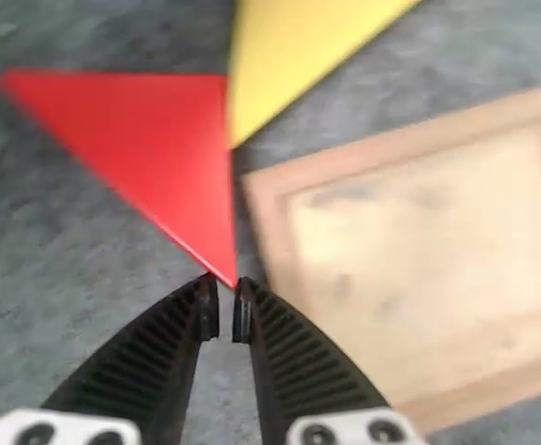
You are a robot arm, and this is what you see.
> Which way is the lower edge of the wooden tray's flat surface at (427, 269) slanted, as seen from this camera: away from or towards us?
away
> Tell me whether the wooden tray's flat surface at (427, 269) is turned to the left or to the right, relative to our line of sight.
right
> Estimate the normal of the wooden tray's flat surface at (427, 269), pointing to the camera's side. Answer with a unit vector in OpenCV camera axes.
x=0.17, y=0.22, z=-0.96
